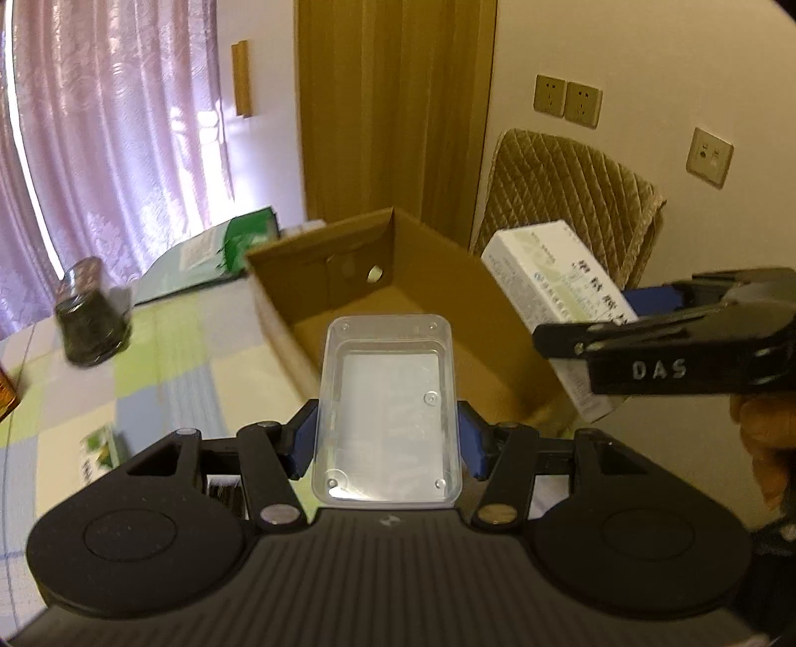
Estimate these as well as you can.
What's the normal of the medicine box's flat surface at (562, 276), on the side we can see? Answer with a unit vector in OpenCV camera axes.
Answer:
x=0.23, y=-0.50, z=-0.83
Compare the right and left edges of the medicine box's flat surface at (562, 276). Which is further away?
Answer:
The right edge
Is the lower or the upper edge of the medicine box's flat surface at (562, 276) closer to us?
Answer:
The lower edge
